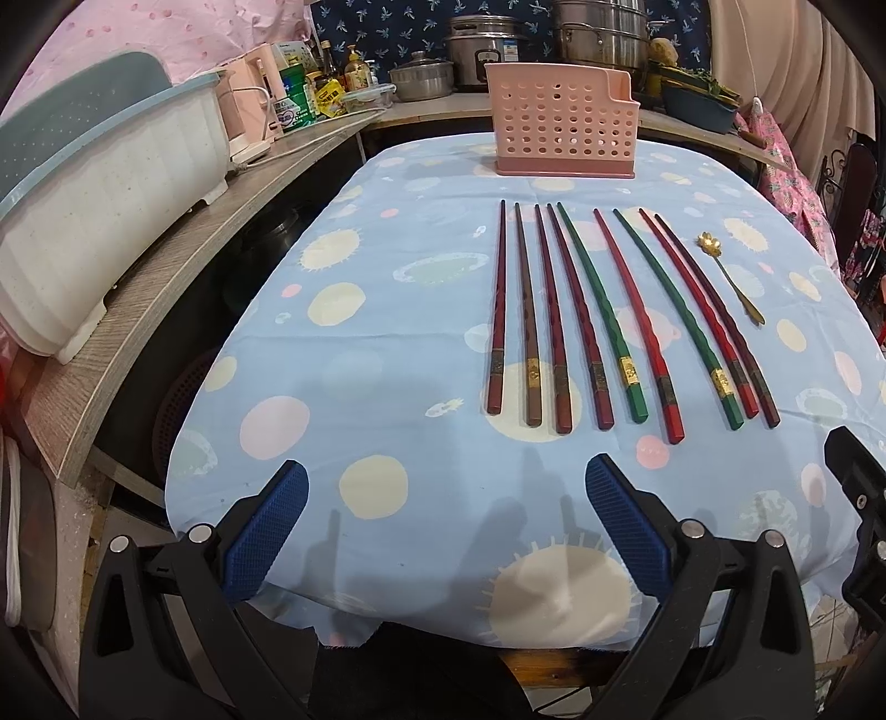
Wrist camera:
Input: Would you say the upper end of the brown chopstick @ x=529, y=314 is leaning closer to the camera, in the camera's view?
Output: No
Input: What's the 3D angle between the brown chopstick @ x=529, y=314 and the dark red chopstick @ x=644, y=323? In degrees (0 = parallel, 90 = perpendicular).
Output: 0°
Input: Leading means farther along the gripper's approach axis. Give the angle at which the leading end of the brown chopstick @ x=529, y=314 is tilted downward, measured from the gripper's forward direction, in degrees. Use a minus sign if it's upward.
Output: -36
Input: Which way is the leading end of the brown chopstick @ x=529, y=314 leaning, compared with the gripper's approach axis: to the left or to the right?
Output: Right
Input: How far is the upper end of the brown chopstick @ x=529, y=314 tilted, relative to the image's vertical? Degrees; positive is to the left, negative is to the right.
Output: 5
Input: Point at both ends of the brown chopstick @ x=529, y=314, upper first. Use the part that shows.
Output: x=516, y=203 and x=534, y=426
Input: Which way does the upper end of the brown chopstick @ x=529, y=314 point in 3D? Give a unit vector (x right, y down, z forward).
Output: x=0.12, y=-0.78, z=0.62
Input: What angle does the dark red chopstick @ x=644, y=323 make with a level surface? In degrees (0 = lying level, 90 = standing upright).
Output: 0°
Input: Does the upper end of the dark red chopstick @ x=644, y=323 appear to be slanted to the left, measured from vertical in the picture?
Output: Yes
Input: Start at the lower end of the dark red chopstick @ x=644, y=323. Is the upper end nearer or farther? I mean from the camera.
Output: Farther
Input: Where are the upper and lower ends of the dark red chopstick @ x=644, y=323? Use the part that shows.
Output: x=594, y=209 and x=678, y=443
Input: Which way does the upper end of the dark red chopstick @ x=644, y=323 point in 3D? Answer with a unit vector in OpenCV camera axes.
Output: x=0.12, y=-0.78, z=0.61
